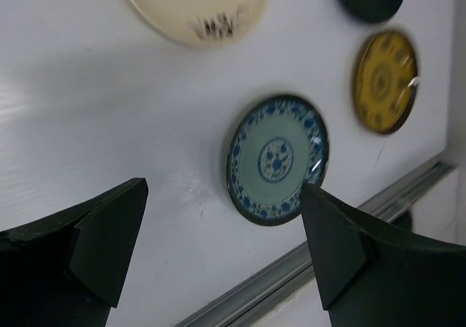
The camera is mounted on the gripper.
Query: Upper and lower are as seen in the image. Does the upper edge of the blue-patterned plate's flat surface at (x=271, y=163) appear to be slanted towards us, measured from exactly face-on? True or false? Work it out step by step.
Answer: Normal (right, down, forward): [0.55, 0.19, -0.81]
Result: true
